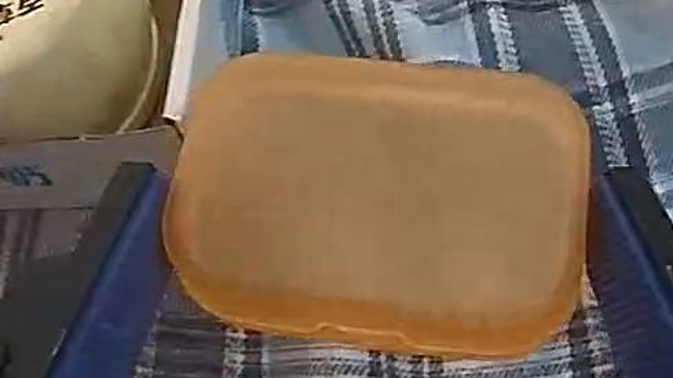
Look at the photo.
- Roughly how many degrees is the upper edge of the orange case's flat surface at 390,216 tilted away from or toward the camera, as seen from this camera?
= away from the camera by 11 deg
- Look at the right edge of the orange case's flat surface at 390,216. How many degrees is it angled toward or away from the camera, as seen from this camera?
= toward the camera by 5 deg
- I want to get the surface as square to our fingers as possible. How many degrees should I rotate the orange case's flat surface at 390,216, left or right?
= turn it right by 9 deg
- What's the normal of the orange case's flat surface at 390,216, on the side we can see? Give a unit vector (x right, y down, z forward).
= x=-0.14, y=-0.23, z=-0.96
